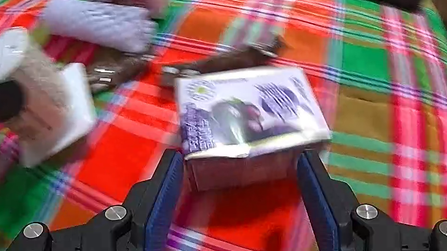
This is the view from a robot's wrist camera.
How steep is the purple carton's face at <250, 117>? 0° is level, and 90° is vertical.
3 deg.

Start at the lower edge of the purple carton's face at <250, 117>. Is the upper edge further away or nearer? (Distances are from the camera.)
Further away.

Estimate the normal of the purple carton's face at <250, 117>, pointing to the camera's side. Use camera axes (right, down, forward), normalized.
x=-0.01, y=-0.52, z=-0.85

